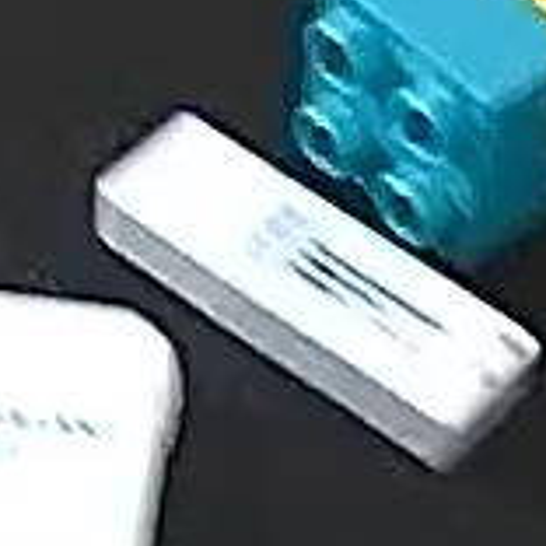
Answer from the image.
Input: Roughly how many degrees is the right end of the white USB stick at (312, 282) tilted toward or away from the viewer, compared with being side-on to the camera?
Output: toward by 20 degrees
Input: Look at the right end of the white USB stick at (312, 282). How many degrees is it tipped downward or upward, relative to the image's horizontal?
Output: down by 35 degrees
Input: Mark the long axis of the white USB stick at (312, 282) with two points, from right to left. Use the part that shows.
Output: (502, 415) and (121, 149)
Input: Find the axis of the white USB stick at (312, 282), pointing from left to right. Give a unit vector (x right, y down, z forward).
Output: [0.76, 0.54, -0.36]
